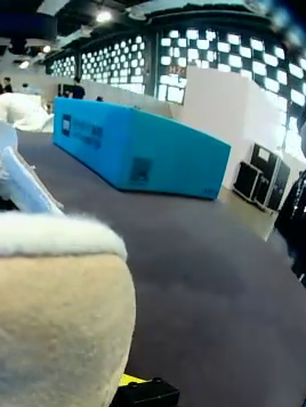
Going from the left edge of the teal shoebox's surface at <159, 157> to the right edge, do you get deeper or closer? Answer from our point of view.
deeper
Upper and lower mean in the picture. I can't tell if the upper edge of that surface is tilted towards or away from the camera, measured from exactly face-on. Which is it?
towards
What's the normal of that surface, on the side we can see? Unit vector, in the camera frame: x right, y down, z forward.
x=0.58, y=0.45, z=-0.68
